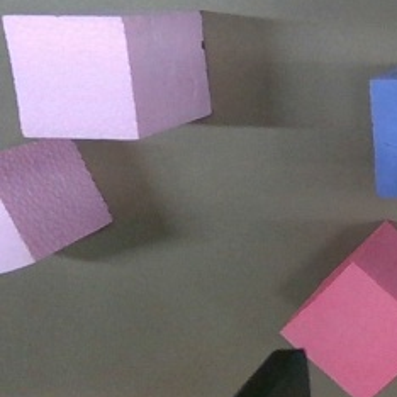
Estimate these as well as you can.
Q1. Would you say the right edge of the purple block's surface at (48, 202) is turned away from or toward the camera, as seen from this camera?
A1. Away.

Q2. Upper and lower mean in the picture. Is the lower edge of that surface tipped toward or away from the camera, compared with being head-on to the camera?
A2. Toward.

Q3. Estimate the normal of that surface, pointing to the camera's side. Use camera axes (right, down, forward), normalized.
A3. (0.78, -0.28, -0.57)

